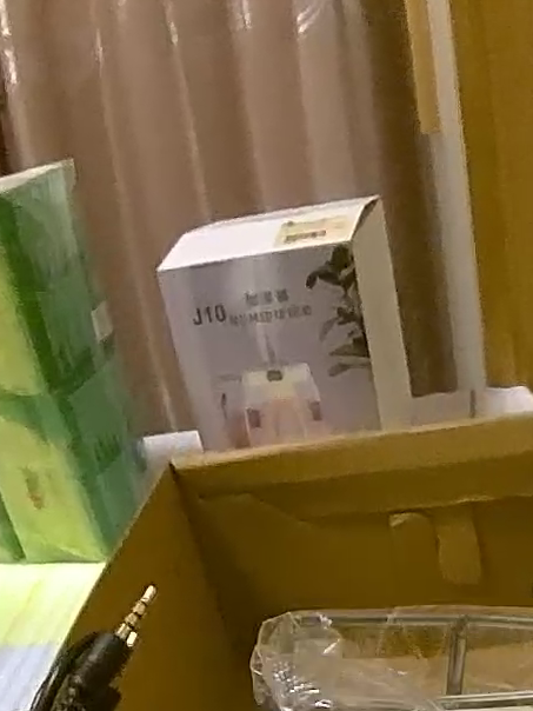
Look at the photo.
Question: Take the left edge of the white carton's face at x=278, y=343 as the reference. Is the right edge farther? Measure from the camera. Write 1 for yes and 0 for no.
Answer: 0

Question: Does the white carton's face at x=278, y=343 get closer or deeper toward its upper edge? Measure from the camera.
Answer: Closer.

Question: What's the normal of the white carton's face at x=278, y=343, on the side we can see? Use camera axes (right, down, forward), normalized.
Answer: [-0.26, 0.36, -0.89]

